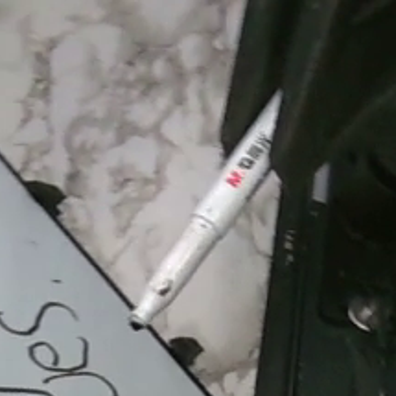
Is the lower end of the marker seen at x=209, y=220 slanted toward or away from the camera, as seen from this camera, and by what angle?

Toward by 18 degrees.

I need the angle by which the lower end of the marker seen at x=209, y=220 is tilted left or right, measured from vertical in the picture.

Left by 34 degrees.

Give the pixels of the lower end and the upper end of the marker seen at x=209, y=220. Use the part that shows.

x=136, y=329 and x=290, y=101

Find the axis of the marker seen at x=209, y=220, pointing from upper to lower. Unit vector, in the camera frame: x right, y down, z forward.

[-0.54, 0.78, -0.32]

